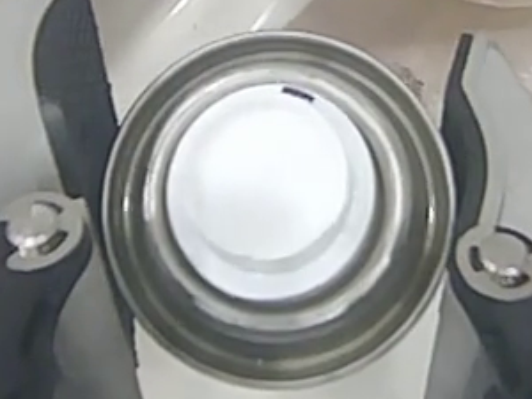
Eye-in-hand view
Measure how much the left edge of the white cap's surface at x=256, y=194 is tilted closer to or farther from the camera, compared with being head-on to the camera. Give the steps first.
Normal (right, down, forward): [-0.12, 0.06, -0.99]
Result: 8 degrees farther from the camera
